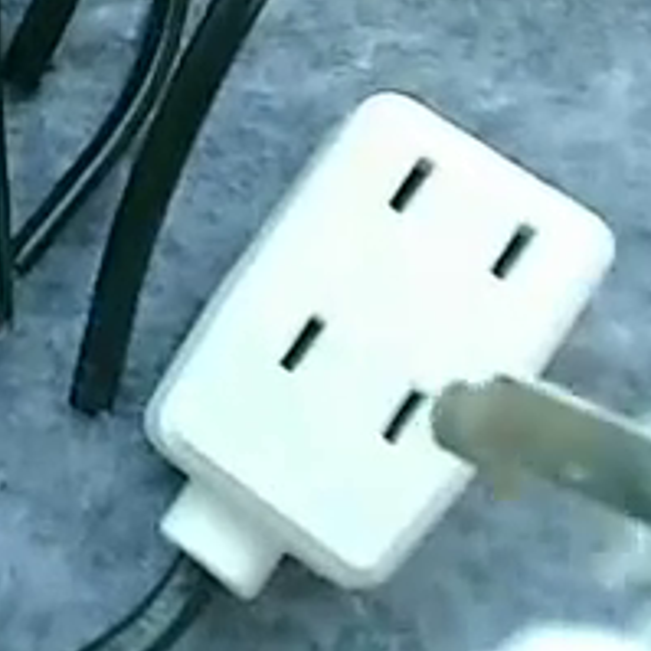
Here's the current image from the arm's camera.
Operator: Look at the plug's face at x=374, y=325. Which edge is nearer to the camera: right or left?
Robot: Left.
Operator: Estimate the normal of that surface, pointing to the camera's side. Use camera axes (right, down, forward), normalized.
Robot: [0.19, -0.06, -0.98]
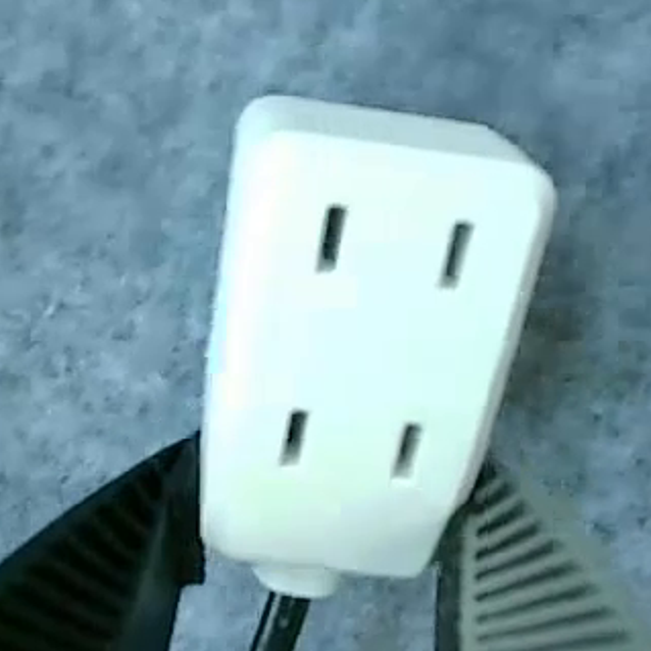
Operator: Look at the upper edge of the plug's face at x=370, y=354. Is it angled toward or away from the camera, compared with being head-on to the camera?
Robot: Toward.
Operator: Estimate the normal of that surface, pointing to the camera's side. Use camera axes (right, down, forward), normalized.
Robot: [0.01, 0.45, -0.89]
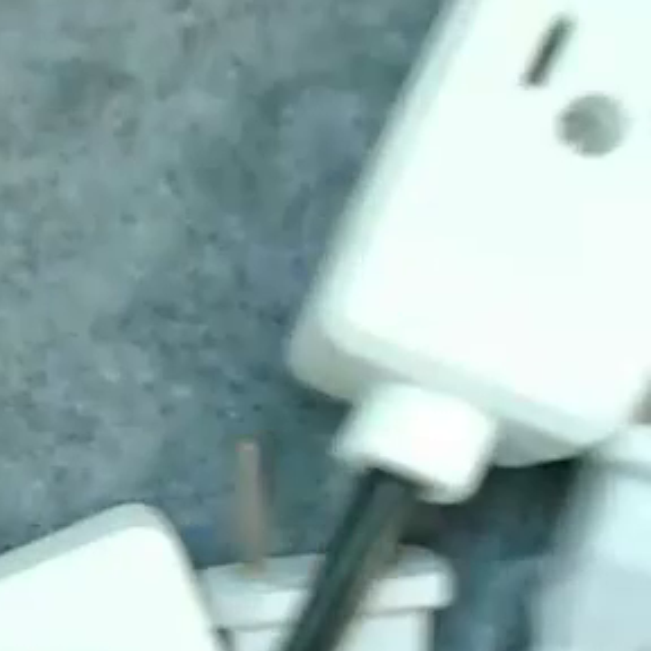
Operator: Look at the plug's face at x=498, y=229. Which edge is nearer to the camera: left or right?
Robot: Left.
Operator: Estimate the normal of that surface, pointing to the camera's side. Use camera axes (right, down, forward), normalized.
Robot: [0.13, -0.10, -0.99]
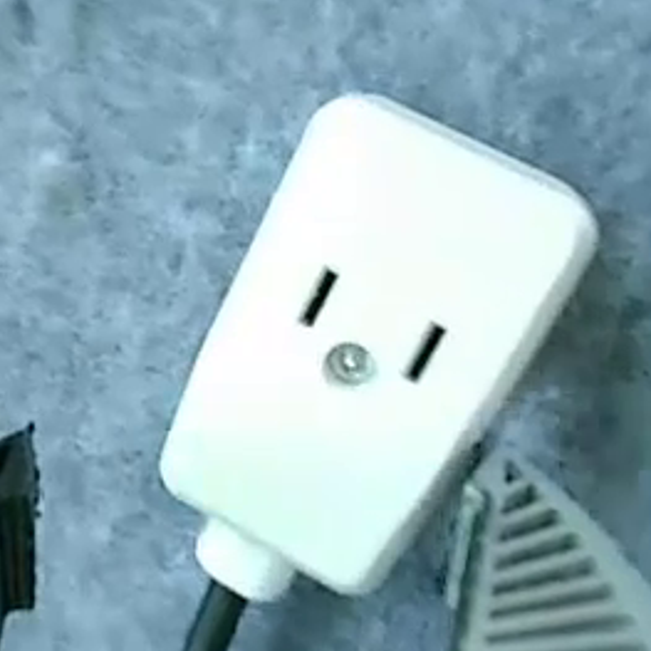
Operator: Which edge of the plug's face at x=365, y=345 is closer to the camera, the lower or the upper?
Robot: Upper.
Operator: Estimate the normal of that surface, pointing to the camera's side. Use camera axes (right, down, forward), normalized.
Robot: [-0.16, 0.17, -0.97]
